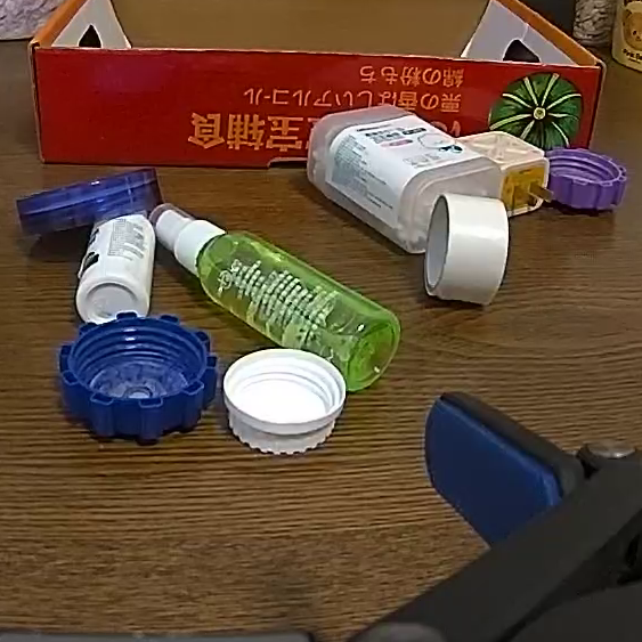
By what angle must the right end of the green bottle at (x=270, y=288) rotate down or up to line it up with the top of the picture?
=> turn it up by 31°
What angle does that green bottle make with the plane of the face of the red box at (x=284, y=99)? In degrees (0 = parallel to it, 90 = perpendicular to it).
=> 51°
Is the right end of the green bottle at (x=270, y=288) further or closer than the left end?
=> closer
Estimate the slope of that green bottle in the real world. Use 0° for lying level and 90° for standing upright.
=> 1°
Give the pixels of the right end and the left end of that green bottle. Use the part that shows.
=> (x=390, y=360) and (x=150, y=215)
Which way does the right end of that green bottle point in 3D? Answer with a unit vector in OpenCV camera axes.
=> [0.69, 0.42, -0.59]
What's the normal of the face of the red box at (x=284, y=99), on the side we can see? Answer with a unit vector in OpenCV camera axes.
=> [0.08, 0.59, -0.80]
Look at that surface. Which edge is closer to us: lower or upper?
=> upper
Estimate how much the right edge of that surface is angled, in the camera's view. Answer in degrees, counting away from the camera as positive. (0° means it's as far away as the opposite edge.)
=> 3
